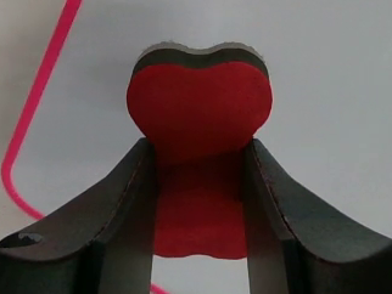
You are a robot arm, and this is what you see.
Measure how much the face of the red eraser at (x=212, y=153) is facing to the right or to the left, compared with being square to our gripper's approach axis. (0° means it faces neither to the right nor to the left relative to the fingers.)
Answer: 0 degrees.
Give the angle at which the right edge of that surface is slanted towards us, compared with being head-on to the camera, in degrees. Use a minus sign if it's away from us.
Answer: 0
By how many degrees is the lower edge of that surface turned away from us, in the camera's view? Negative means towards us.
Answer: 33
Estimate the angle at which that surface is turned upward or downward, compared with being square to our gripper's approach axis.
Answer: Upward by 25 degrees.
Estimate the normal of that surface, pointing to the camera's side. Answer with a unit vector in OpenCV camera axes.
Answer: (-0.03, 0.54, -0.84)
